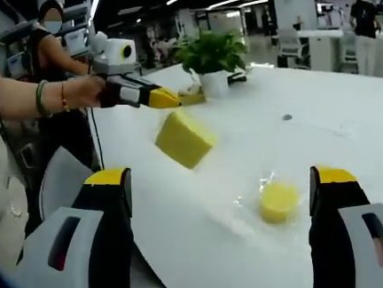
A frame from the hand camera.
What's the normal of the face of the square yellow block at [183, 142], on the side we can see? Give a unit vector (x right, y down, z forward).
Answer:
(-0.37, 0.37, -0.85)
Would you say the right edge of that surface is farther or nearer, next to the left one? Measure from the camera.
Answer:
Nearer.
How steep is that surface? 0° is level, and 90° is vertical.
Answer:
75°.
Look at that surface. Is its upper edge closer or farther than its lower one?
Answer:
Closer.
